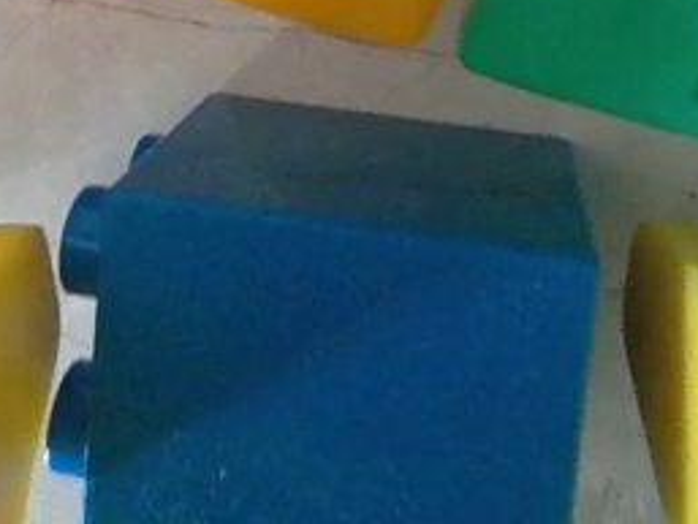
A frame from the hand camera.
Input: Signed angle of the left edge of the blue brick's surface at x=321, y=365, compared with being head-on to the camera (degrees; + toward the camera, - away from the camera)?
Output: -9
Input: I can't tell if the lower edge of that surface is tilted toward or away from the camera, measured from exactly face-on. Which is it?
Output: away from the camera
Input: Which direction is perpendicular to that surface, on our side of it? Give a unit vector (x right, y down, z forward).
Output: (-0.12, 0.33, -0.94)
